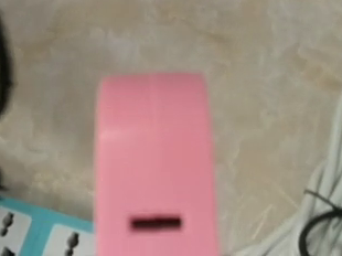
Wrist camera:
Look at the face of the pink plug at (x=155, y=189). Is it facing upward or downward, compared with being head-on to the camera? Up.
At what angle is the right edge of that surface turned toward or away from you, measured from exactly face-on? 0 deg.
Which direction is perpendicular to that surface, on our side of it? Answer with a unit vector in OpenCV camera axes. x=0.02, y=-0.36, z=-0.93
